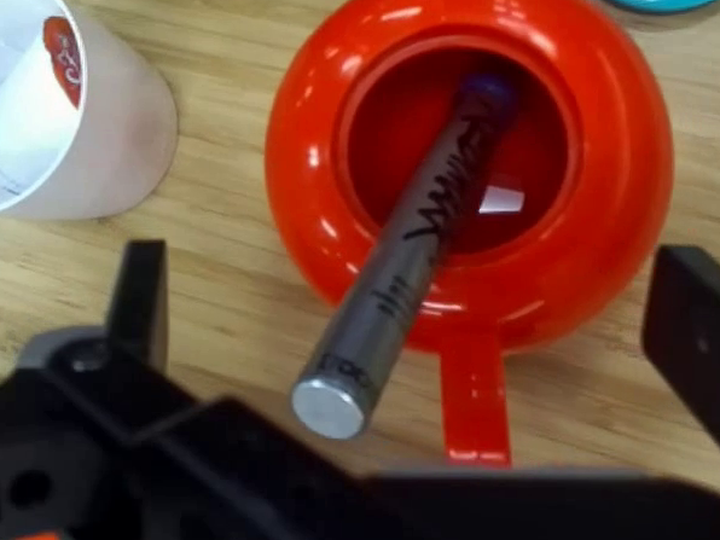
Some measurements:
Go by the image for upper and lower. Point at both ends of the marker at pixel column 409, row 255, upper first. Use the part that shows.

column 501, row 77 and column 317, row 433

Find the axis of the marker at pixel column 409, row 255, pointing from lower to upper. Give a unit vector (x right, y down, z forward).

x=0.34, y=-0.58, z=0.74

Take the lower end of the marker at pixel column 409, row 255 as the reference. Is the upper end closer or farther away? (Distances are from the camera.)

Farther away.

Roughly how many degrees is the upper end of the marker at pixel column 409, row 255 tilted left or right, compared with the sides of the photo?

27° right.

